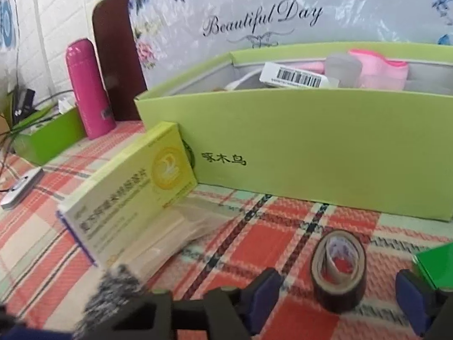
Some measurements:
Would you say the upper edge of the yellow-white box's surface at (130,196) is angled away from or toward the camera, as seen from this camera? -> toward the camera
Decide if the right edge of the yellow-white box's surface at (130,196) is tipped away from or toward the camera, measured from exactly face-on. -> away from the camera
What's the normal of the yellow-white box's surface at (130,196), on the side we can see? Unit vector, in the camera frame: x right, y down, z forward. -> (0.74, 0.15, -0.65)
